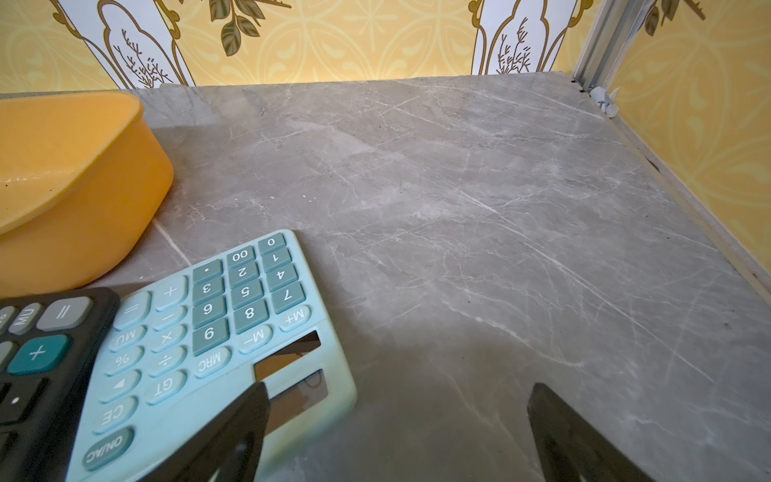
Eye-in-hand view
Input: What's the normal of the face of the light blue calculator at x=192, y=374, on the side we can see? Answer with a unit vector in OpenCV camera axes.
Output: x=-0.06, y=-0.70, z=-0.71
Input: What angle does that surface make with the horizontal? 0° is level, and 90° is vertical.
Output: 5°
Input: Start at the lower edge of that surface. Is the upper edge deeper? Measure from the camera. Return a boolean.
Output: true
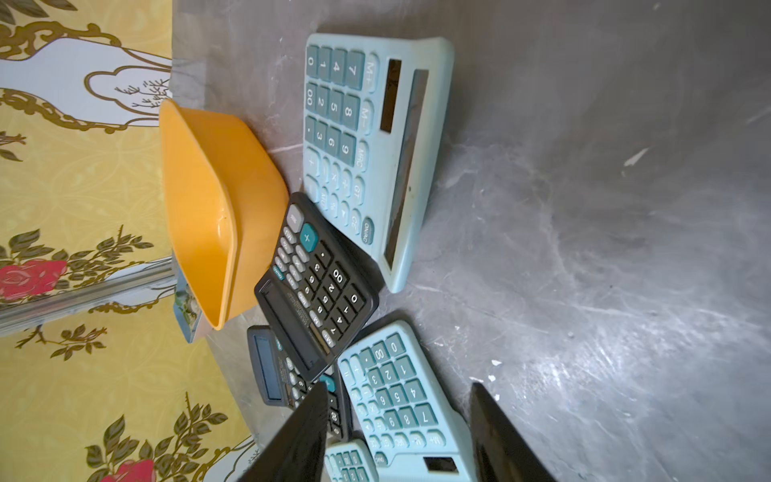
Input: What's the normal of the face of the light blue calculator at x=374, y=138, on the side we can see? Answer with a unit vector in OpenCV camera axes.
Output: x=-0.74, y=0.21, z=-0.64
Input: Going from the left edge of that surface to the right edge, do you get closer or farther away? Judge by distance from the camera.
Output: closer
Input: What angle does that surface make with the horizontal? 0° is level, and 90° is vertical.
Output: 8°
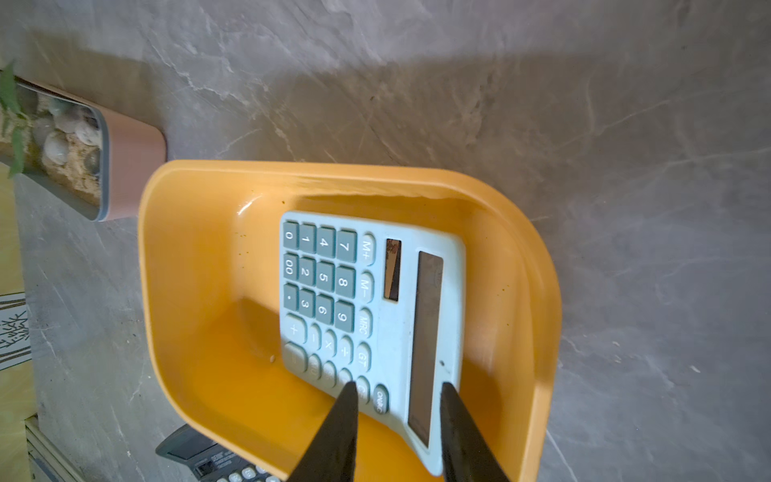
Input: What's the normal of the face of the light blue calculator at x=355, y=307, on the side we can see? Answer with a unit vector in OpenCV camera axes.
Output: x=-0.54, y=0.12, z=-0.83
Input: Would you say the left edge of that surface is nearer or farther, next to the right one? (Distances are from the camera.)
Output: farther
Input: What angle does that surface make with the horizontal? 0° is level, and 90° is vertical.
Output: 10°
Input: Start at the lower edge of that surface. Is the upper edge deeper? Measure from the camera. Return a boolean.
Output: false
